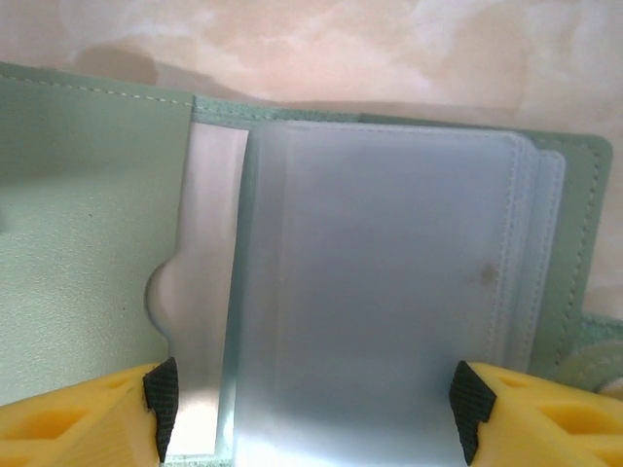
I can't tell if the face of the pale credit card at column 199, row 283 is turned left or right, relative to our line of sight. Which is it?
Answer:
left
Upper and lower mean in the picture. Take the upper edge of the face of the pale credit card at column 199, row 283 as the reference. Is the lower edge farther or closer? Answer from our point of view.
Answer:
farther
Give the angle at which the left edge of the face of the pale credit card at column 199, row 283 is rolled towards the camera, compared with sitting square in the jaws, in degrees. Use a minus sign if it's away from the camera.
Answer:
-9
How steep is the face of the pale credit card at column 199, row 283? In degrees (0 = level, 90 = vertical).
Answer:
0°
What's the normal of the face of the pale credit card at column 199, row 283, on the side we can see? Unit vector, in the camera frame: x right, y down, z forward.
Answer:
[-0.15, 0.08, -0.99]
